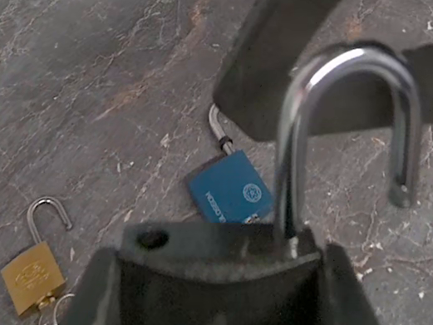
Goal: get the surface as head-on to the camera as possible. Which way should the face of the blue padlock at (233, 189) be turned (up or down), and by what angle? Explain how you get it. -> Normal (right, down, forward): (-0.02, -0.48, -0.88)
Result: Turn it down by 26 degrees
